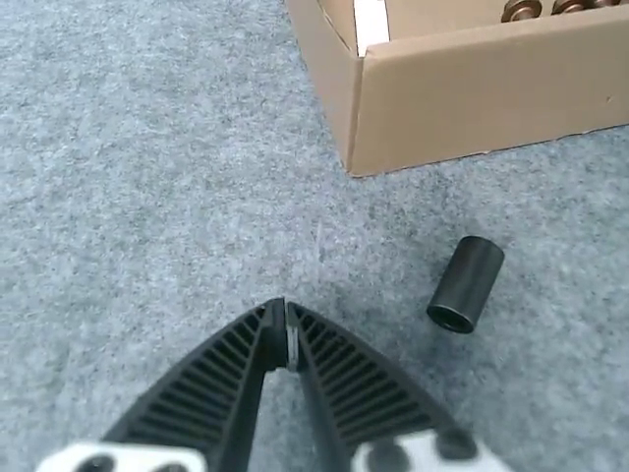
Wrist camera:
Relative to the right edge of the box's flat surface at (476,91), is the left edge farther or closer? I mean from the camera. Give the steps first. Normal (right, down, forward): [0.23, 0.85, -0.47]
Result: closer
